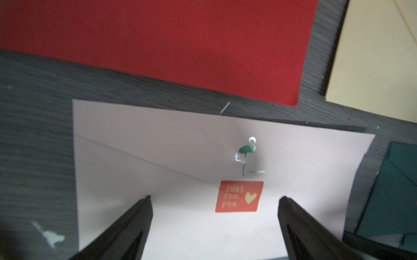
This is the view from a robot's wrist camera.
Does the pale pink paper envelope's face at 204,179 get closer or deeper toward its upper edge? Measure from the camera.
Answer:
Closer.
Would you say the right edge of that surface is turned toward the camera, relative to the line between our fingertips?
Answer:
No.
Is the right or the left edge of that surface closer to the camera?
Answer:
Left.
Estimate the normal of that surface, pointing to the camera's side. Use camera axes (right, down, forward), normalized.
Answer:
(0.21, 0.25, -0.95)
